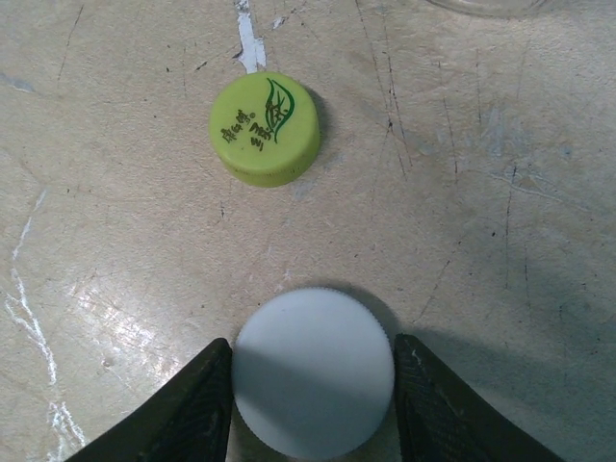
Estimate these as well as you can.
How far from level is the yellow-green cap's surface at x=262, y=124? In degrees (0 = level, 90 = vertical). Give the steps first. Normal (right, down, forward): [-0.01, -0.14, -0.99]
Up: [-0.05, -0.17, -0.98]
Result: 3°.
